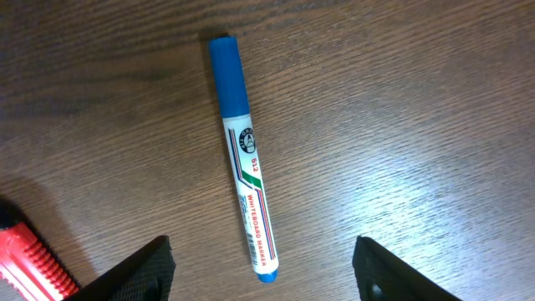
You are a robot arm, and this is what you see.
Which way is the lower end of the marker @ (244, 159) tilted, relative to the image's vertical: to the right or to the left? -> to the right
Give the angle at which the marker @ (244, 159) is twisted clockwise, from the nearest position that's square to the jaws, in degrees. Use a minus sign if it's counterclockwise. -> -11
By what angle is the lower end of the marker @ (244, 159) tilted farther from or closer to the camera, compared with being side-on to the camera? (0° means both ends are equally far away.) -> 17 degrees farther from the camera
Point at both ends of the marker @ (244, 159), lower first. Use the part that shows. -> (270, 282) and (219, 37)
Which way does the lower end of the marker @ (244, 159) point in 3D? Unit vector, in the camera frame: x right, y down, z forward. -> [0.18, 0.96, 0.22]
